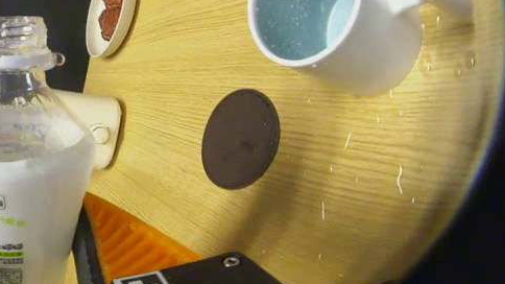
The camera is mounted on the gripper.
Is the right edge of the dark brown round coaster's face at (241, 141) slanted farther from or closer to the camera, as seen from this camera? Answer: closer
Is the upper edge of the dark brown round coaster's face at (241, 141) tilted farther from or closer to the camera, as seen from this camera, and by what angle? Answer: farther by 8 deg
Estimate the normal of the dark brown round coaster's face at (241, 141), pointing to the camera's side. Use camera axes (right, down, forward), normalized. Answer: (-0.65, -0.09, -0.75)
